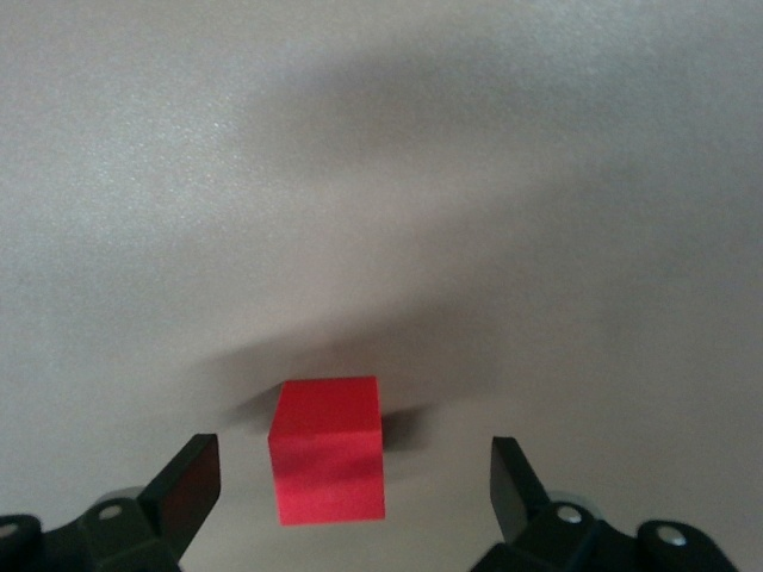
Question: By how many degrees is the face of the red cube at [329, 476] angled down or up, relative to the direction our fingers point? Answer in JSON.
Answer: {"direction": "down", "degrees": 10}

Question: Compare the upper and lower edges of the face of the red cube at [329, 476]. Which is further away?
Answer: Lower

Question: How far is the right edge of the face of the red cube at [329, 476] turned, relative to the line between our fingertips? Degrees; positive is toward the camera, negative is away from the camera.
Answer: -1

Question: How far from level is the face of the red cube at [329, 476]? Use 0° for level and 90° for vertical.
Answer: 3 deg

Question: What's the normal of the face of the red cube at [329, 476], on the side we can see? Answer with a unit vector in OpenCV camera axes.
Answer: x=0.01, y=0.25, z=-0.97

